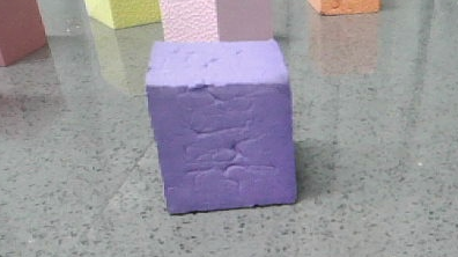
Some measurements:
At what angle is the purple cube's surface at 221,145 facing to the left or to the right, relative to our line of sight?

to the right by 2 deg

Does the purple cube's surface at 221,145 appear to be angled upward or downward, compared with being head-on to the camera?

downward

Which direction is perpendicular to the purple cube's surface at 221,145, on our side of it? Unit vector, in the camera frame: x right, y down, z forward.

x=0.04, y=0.36, z=-0.93

